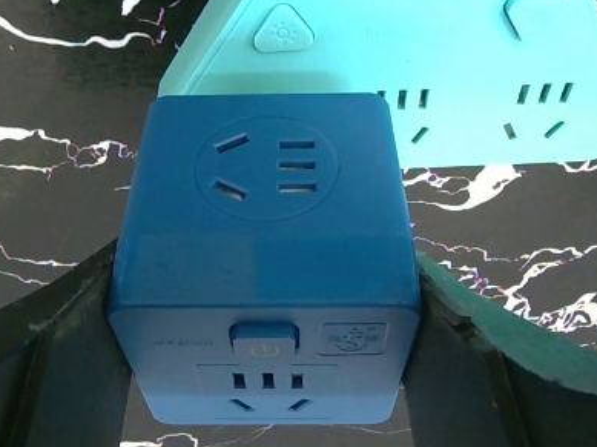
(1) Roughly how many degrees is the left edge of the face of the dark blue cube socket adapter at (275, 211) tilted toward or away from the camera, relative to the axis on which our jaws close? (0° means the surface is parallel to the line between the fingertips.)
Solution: 2° away
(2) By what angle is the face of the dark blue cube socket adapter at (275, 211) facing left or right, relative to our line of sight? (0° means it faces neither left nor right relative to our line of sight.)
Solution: 2° left
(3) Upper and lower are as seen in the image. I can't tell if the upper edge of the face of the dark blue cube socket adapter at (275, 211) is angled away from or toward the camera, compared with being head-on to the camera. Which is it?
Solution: away
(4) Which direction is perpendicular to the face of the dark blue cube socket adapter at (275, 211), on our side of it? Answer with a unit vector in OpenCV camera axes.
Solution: [0.00, -0.55, -0.83]
